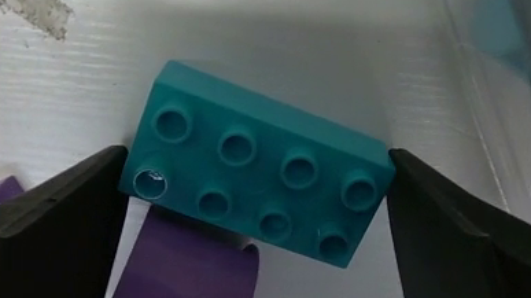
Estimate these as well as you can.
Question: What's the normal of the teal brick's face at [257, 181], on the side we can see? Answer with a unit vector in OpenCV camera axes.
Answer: x=0.00, y=0.36, z=-0.93

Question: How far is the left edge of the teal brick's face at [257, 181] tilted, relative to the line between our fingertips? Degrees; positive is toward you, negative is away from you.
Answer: 1

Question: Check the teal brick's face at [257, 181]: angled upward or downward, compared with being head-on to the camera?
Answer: Down

